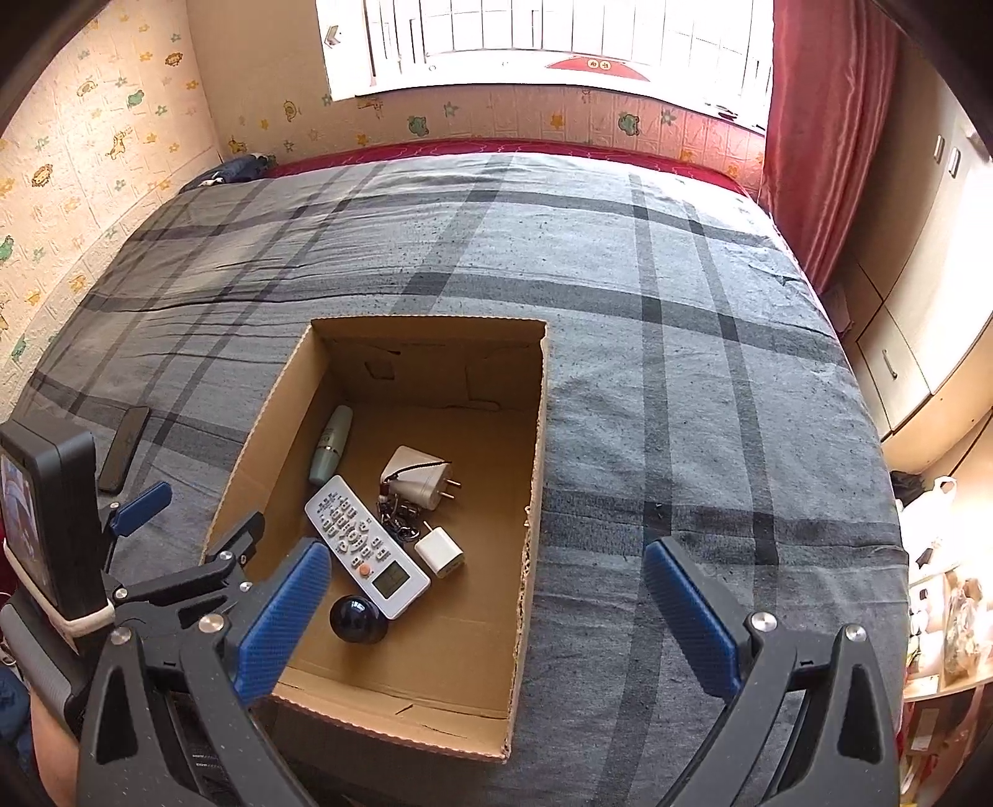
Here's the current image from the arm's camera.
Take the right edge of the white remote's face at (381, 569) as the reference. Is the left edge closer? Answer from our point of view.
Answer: No
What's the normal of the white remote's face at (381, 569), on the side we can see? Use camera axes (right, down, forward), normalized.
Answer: (-0.10, -0.50, -0.86)
